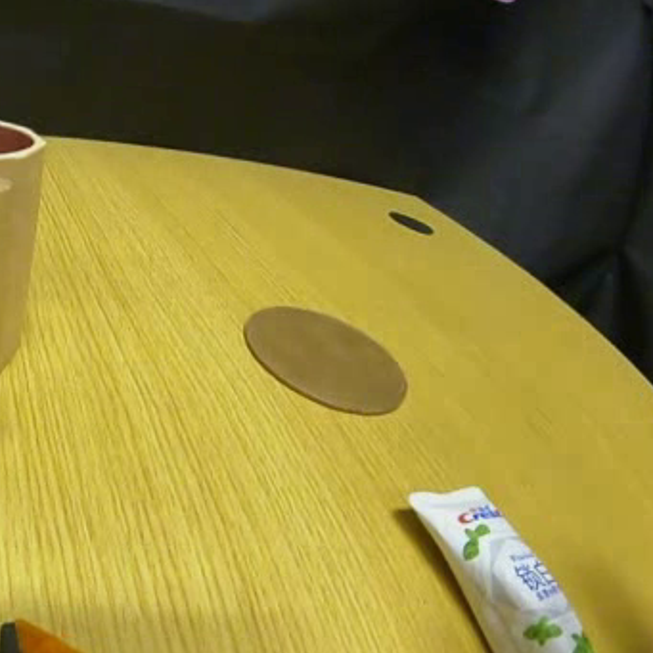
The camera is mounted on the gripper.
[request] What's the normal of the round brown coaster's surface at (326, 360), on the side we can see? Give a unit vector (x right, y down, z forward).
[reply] x=0.41, y=-0.80, z=-0.43
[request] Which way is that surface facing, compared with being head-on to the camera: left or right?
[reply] right
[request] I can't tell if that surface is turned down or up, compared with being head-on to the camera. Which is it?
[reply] up
